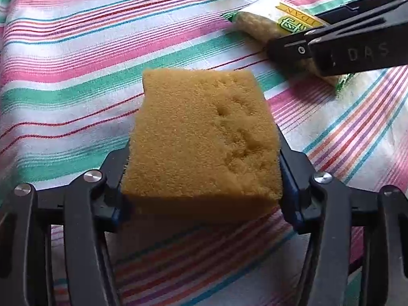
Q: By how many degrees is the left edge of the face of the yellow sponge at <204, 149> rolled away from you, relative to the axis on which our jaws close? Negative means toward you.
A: -6
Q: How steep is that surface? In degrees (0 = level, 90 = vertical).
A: 6 degrees
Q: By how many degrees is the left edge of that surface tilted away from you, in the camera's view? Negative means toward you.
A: -8
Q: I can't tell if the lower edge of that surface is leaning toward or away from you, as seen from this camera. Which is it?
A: toward me
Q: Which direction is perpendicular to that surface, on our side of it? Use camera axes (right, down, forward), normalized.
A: [0.11, -0.49, -0.87]
